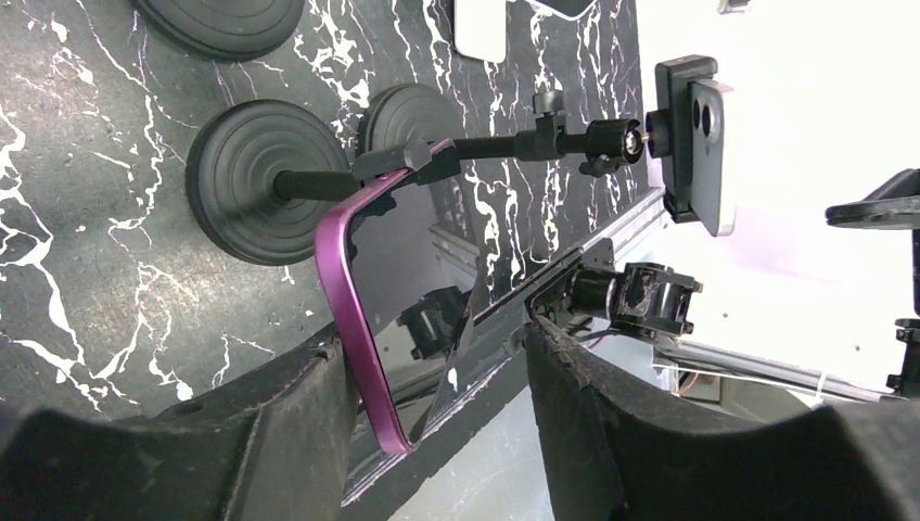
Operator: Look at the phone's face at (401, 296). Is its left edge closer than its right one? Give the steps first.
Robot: Normal (right, down, forward): [0.95, -0.13, -0.28]
Result: yes
